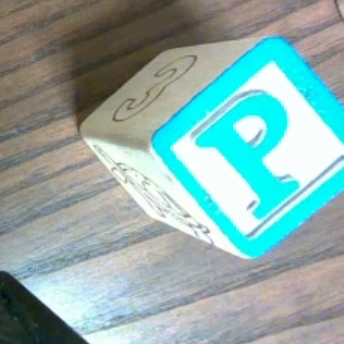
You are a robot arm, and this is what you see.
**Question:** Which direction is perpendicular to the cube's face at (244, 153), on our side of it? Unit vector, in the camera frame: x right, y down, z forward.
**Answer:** (0.50, 0.15, -0.85)

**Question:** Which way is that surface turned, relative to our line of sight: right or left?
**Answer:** right

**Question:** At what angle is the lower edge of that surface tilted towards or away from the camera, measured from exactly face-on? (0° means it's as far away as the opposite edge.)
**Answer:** away from the camera by 8 degrees

